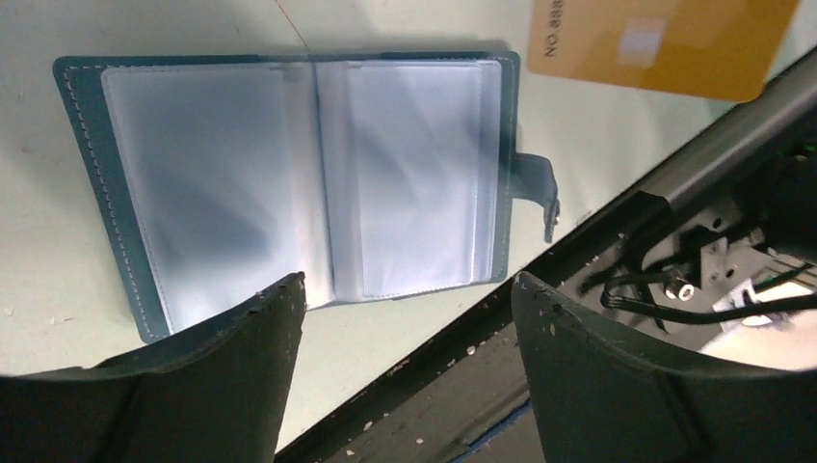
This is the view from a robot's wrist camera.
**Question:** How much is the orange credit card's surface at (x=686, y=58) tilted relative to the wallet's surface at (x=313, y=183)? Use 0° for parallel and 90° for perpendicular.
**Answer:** 49 degrees

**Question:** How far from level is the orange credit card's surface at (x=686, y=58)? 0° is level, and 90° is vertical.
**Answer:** 50 degrees

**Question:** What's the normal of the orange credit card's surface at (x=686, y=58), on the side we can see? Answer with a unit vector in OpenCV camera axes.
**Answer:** x=-0.54, y=0.44, z=-0.72

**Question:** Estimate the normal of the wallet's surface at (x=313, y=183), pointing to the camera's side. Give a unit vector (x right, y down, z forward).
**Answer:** x=0.26, y=0.33, z=-0.91

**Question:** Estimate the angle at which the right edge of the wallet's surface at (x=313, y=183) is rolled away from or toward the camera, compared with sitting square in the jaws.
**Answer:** 16 degrees away

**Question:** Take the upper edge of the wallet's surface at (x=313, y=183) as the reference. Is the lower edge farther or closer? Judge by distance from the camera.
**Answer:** Farther

